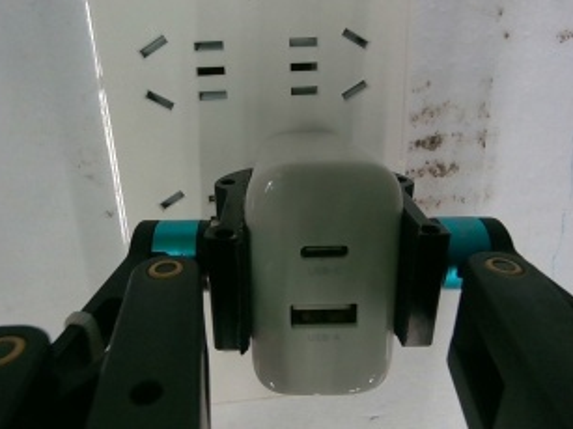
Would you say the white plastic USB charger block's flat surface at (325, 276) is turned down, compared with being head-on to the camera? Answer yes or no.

yes

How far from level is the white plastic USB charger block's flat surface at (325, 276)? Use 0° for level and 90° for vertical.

8 degrees

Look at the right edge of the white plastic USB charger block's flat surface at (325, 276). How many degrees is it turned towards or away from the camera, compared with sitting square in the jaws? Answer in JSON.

{"direction": "none", "degrees": 0}

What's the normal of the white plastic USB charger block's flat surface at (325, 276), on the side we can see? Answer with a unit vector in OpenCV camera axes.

[0.05, 0.22, -0.97]

